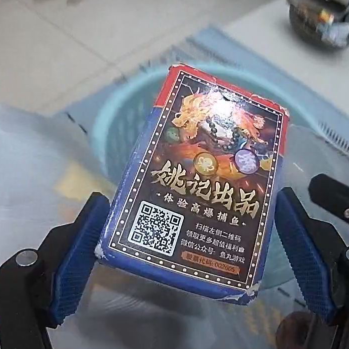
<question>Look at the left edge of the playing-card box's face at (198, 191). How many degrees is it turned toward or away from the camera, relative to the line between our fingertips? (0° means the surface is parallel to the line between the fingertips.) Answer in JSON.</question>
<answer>{"direction": "toward", "degrees": 14}</answer>
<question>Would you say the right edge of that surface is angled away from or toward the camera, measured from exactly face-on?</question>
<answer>away</answer>
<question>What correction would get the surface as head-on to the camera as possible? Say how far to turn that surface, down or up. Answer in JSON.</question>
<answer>{"turn": "down", "degrees": 19}</answer>
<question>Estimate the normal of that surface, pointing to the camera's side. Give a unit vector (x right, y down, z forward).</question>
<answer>x=0.20, y=-0.35, z=-0.91</answer>
